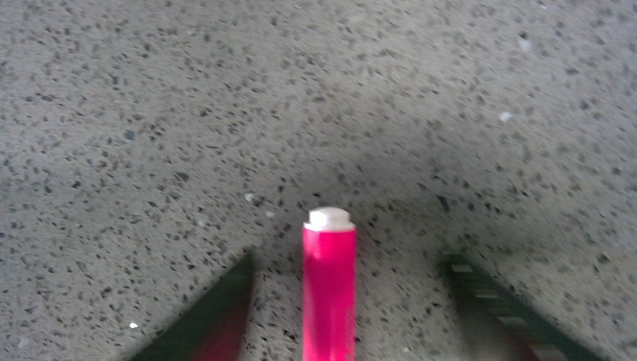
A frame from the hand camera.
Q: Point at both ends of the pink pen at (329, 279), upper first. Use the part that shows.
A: (327, 207) and (330, 360)
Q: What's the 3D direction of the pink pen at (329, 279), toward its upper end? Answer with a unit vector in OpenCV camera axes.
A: [-0.02, -1.00, 0.02]
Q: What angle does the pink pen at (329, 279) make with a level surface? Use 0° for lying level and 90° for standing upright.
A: 1°
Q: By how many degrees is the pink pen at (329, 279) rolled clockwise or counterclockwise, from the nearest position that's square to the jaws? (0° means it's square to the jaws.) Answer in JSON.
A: {"direction": "counterclockwise", "degrees": 3}
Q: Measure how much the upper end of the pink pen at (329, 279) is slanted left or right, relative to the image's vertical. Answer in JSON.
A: {"direction": "left", "degrees": 1}
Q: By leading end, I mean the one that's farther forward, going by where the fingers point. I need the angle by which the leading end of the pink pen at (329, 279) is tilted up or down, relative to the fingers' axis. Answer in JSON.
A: {"direction": "up", "degrees": 60}
